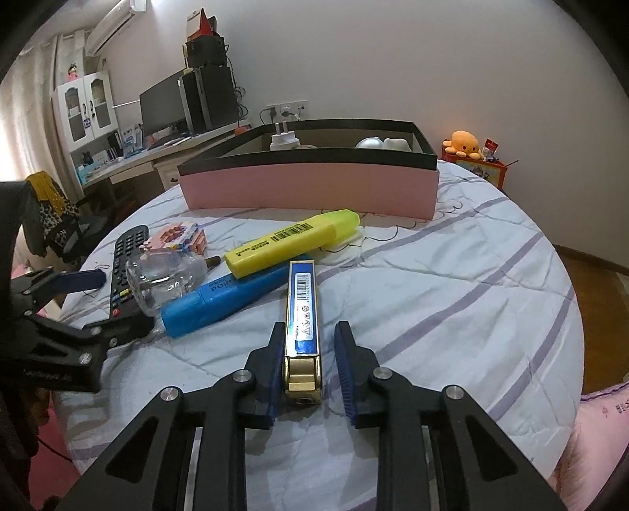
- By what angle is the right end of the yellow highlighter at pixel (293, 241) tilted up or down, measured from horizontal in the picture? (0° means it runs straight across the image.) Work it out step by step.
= Ends: right (359, 217); left (227, 267)
Result: 20° up
